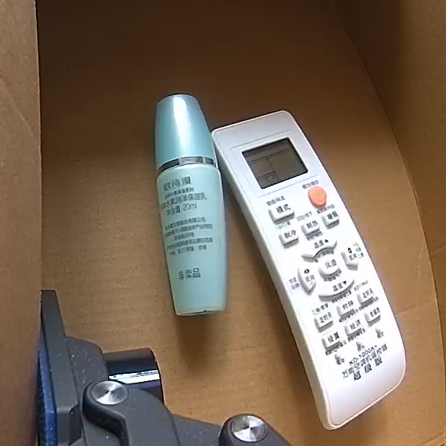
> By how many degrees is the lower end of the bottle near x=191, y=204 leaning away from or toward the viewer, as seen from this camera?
18 deg toward
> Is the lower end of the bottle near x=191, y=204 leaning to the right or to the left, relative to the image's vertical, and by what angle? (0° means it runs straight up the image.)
6 deg right
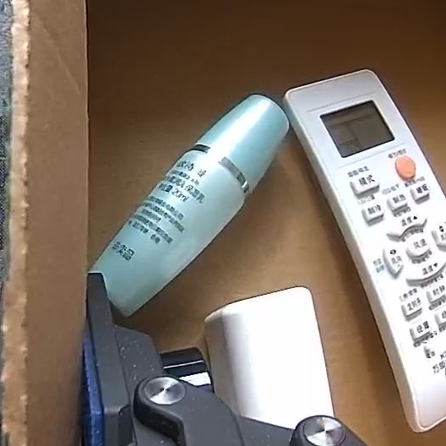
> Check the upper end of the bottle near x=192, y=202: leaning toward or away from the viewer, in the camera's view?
away
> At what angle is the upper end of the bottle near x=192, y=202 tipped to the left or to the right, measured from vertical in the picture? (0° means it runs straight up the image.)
40 deg right
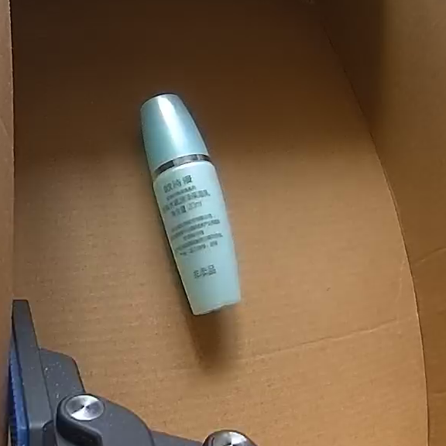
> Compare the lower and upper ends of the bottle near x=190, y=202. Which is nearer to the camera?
lower
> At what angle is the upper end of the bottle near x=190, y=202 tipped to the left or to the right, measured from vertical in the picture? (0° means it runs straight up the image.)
15 deg left
